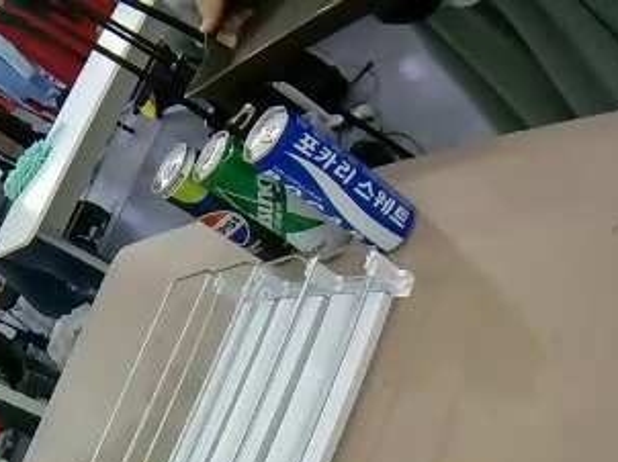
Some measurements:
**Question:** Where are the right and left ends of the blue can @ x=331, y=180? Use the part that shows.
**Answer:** x=408, y=236 and x=252, y=128

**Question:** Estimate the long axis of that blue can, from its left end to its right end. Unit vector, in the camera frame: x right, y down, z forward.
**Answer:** (0.74, 0.47, 0.48)

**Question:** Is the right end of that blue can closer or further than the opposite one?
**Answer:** further

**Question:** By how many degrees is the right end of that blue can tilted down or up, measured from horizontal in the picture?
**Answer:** 35° down

